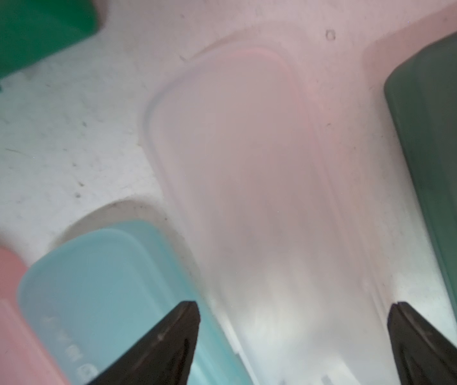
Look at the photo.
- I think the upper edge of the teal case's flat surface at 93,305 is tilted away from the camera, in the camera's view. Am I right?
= nope
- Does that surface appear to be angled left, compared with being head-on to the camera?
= yep
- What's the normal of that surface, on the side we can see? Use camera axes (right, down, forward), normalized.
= x=-0.31, y=0.15, z=-0.94
